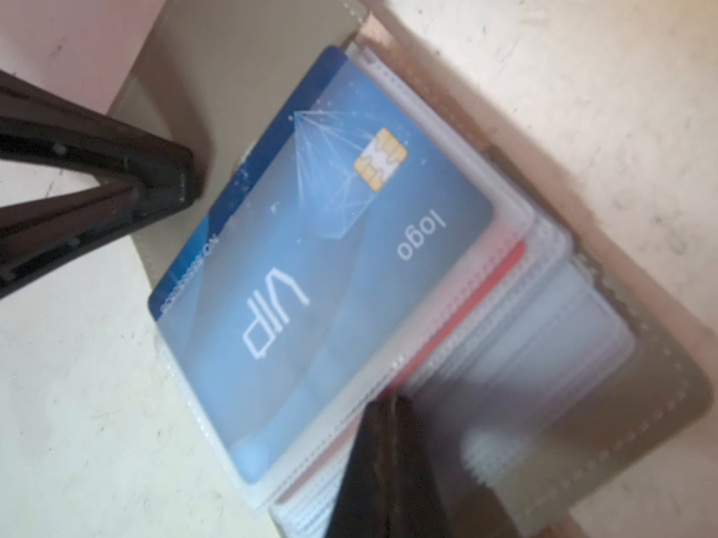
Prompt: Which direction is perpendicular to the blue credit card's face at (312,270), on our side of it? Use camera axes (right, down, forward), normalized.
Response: [-0.48, 0.12, -0.87]

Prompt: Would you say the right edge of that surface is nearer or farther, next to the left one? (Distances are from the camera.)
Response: Nearer.

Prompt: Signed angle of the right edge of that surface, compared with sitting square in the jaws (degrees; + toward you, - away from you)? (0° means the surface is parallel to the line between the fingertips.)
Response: 25

